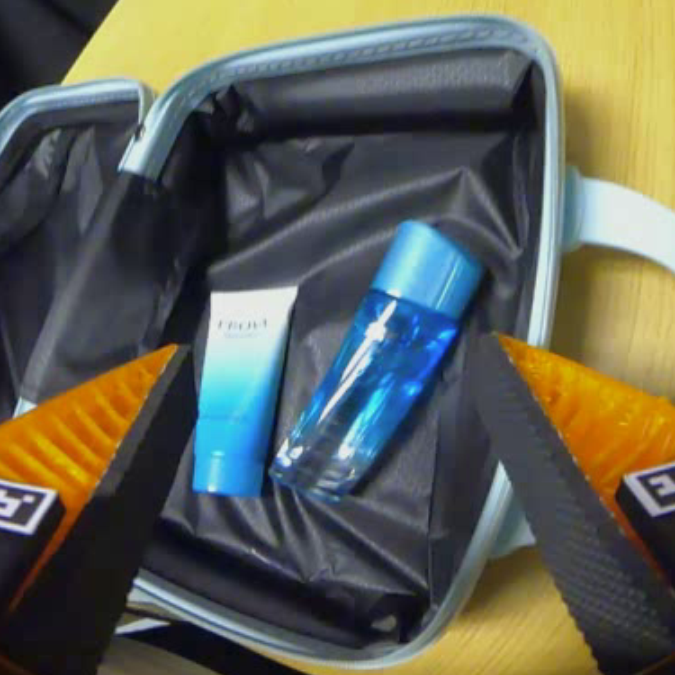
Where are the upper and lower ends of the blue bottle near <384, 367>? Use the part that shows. <456, 236> and <304, 493>
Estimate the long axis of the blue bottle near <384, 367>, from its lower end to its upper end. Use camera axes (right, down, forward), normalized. x=0.43, y=-0.88, z=-0.21
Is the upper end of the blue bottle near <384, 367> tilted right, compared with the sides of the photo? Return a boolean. true
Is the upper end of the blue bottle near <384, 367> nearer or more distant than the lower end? nearer
